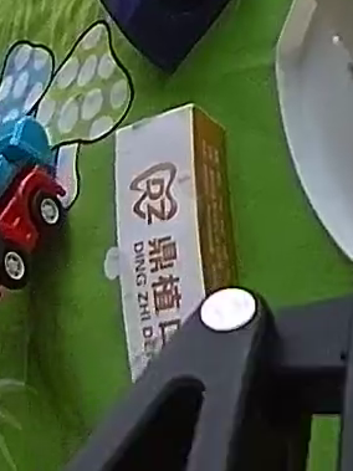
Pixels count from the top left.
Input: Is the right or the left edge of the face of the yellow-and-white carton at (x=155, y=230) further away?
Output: left
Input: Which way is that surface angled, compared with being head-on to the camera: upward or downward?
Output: up
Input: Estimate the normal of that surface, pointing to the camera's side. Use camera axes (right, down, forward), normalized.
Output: [-0.62, -0.29, -0.73]
